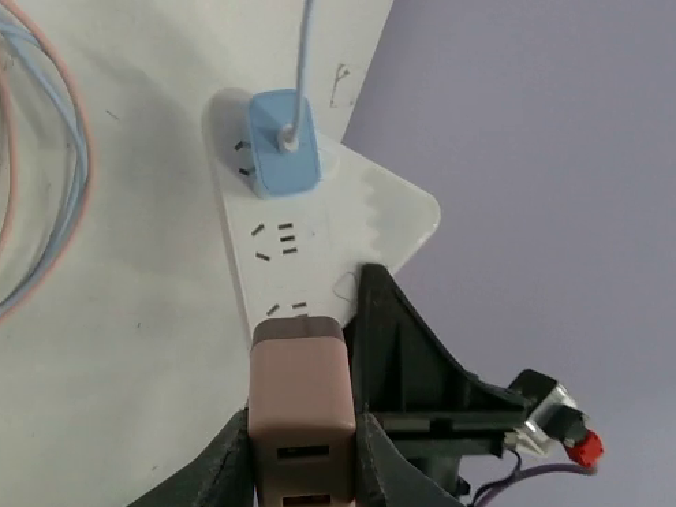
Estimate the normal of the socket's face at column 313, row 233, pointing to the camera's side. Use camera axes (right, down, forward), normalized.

(0.29, 0.07, -0.95)

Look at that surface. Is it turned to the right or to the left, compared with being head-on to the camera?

to the right

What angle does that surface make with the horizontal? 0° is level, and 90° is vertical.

60°

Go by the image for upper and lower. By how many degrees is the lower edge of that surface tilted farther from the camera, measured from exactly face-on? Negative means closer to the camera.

2

